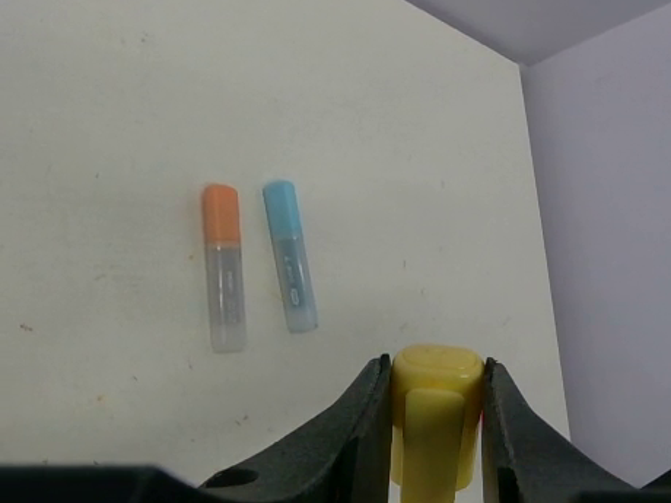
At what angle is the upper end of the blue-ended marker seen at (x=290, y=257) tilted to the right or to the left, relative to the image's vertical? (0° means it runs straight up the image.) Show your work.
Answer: Ends: upper (x=276, y=181); lower (x=304, y=331)
Result: To the left by 11 deg
